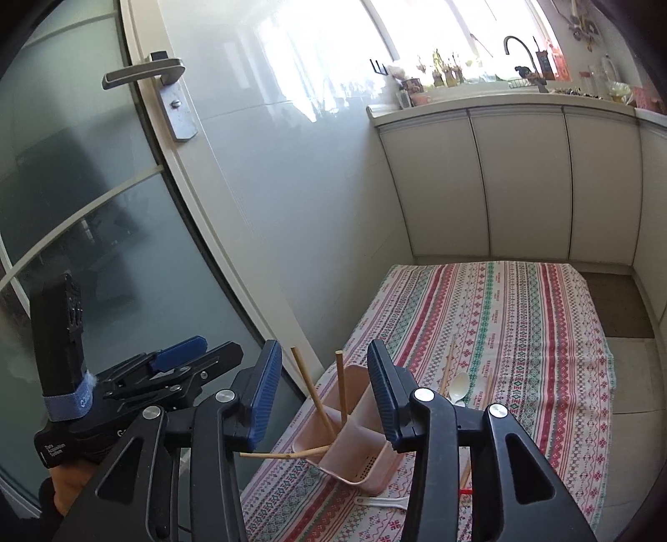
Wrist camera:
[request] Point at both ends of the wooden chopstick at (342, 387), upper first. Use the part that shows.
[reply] (338, 350) and (345, 424)
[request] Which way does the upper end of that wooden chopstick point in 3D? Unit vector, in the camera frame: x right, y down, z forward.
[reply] x=-0.10, y=-0.98, z=-0.15
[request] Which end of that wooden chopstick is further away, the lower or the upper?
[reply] lower
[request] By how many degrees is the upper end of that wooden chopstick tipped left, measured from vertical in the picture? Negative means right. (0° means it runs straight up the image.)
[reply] 6
